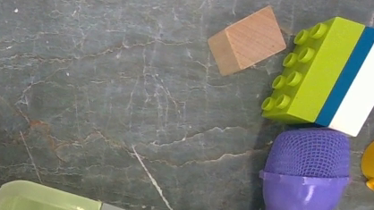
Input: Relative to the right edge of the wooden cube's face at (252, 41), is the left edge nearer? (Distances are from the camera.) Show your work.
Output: Normal (right, down, forward): (0.29, -0.04, -0.96)
Result: Yes
